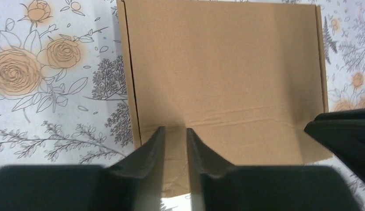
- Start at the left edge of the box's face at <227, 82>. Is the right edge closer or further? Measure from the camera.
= further
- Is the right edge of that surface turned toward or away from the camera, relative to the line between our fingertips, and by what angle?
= away from the camera by 15 deg
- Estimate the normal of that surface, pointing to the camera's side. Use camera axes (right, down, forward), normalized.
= [0.27, -0.02, -0.96]
